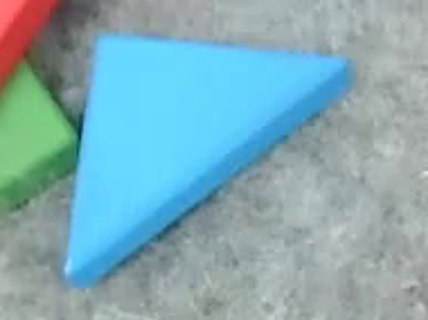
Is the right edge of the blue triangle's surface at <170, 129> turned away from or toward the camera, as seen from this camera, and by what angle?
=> Toward by 9°.
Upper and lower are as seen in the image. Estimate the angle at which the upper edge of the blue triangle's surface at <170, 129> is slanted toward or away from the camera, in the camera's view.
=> Away by 19°.
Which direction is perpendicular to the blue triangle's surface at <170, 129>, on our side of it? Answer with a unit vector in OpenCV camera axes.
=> (-0.11, -0.30, -0.95)
